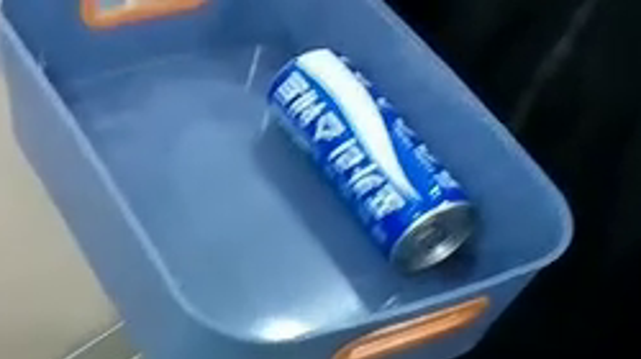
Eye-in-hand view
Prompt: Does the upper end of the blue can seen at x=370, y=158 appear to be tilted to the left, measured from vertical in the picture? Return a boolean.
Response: True

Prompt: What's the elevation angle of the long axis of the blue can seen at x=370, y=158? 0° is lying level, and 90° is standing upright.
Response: 3°

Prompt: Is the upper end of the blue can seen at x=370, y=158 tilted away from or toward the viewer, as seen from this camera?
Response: Away

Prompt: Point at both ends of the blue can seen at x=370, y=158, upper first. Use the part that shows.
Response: x=289, y=62 and x=448, y=257

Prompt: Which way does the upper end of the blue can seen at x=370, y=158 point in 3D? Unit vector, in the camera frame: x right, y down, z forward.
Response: [-0.52, -0.69, 0.50]

